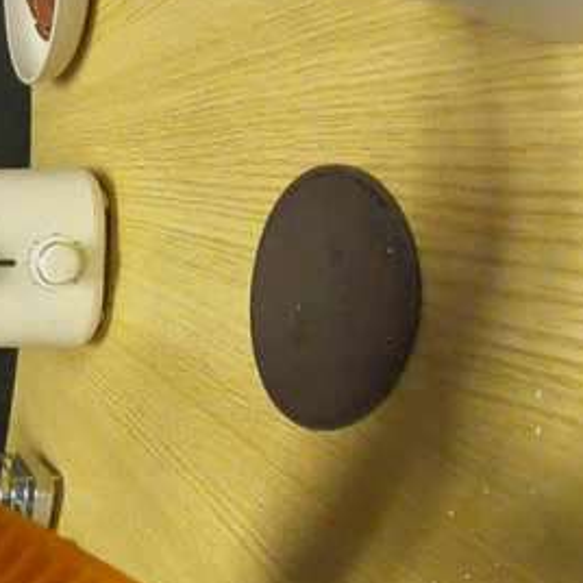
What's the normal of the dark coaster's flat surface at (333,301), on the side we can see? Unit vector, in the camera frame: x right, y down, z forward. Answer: (-0.82, 0.00, -0.57)
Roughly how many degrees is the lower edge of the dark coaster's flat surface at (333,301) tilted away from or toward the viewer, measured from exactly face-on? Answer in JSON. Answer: {"direction": "away", "degrees": 1}
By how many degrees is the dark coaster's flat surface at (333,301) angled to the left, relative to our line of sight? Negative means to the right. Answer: 51
